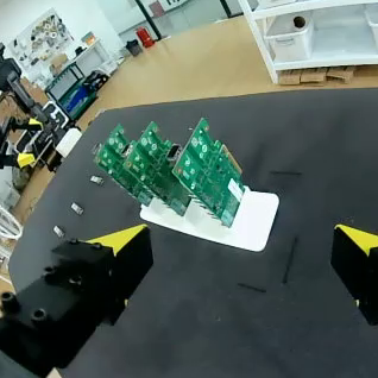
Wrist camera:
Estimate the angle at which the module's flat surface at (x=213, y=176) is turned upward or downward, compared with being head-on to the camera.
7° down.
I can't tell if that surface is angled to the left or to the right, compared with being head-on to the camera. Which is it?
Right.
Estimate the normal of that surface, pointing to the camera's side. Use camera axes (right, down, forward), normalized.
[0.76, 0.11, -0.65]
